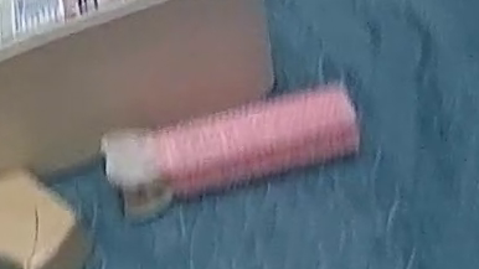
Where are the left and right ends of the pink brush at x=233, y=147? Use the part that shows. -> x=110, y=184 and x=356, y=113
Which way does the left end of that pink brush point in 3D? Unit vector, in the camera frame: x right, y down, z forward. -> (-0.95, 0.30, -0.07)
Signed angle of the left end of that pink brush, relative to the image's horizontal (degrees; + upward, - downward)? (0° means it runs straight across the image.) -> -16
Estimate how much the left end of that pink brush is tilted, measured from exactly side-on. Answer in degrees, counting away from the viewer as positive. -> -4
